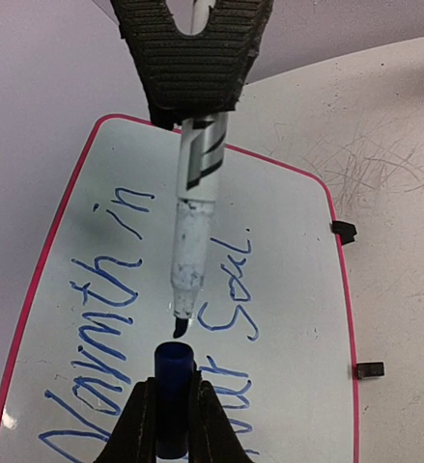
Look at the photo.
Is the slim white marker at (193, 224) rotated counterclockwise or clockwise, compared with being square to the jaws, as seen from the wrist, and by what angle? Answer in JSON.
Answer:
{"direction": "CW", "degrees": 6}
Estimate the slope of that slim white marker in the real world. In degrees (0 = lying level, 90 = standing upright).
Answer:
36°
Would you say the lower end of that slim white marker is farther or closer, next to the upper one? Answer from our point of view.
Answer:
Farther
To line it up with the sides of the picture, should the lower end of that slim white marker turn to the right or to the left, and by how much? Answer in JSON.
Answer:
{"turn": "right", "degrees": 6}
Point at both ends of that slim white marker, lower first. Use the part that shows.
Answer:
(180, 337) and (205, 110)
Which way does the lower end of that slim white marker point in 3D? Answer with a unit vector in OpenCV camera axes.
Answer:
x=-0.12, y=0.96, z=0.25
